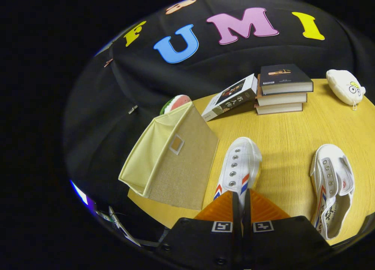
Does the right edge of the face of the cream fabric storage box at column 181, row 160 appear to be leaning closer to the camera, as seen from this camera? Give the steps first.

Normal (right, down, forward): (0.73, -0.13, -0.67)
Result: No.

